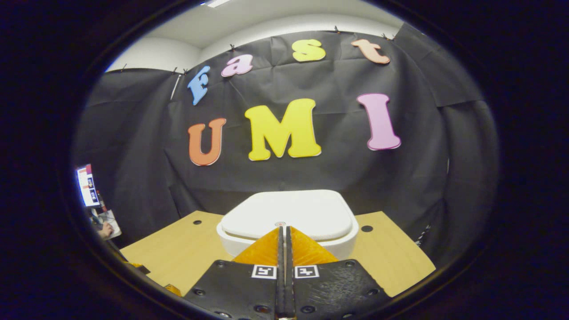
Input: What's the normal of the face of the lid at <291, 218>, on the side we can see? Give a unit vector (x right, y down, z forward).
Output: [-0.07, -0.99, -0.08]
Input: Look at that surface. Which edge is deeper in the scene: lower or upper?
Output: Upper.
